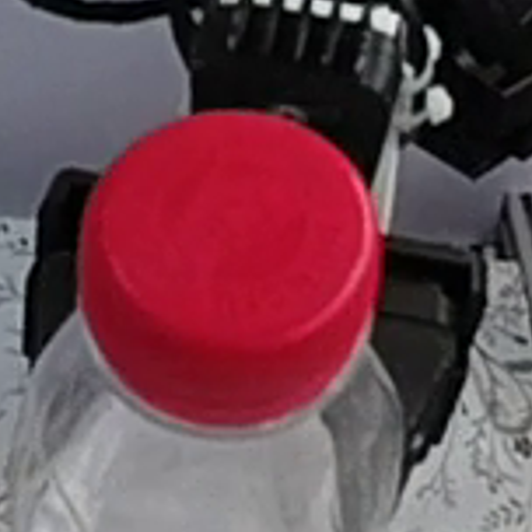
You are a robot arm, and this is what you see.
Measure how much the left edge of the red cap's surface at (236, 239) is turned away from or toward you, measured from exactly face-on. Away by 3 deg
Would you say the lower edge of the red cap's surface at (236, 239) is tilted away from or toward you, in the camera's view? Toward
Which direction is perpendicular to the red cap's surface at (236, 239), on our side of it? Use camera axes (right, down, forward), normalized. x=-0.03, y=-0.40, z=-0.92
